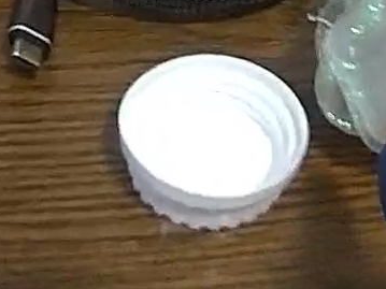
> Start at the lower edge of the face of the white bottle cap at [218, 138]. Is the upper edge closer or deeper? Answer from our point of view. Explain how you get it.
Normal (right, down, forward): x=0.08, y=-0.56, z=-0.83
Result: Deeper
